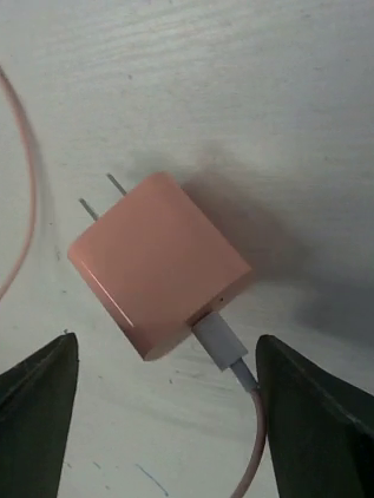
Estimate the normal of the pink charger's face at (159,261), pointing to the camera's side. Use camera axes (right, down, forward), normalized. (-0.10, -0.18, -0.98)
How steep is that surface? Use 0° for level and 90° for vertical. 42 degrees.
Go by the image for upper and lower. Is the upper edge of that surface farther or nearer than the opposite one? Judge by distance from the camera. Farther.
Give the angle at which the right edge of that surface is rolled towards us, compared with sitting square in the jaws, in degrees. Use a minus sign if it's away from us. 7
